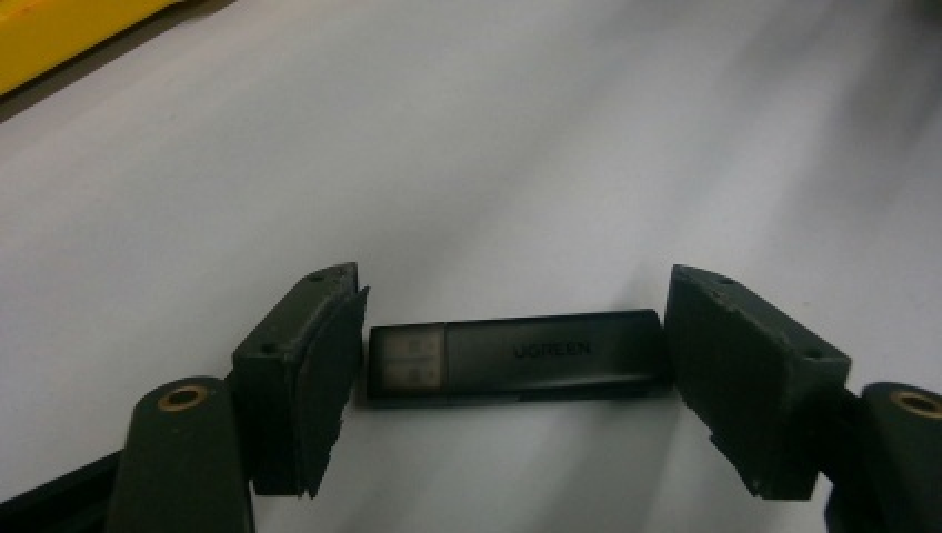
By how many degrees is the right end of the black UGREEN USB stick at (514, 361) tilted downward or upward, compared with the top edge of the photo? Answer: Up by 3 degrees.
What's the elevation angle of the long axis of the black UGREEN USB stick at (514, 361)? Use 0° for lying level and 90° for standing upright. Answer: 2 degrees.
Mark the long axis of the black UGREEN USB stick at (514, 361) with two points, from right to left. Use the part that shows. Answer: (667, 351) and (367, 369)
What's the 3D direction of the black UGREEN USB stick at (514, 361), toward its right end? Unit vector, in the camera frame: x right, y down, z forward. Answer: [1.00, -0.06, 0.01]
